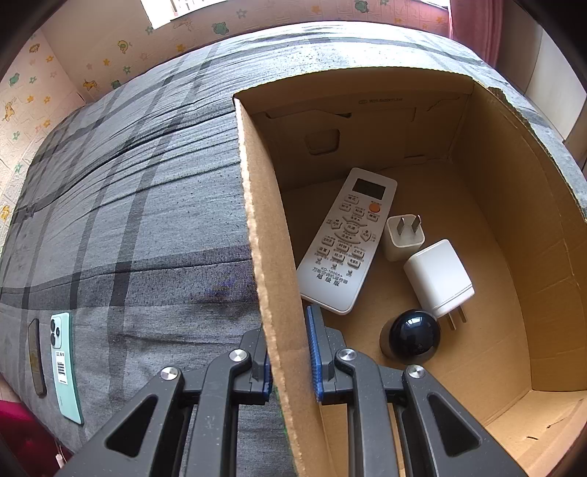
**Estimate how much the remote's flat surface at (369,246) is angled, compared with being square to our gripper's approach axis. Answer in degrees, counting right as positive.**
-12

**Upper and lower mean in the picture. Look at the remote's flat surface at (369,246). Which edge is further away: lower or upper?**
Upper

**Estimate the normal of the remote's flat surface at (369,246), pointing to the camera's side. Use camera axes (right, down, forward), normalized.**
[-0.12, -0.54, -0.84]

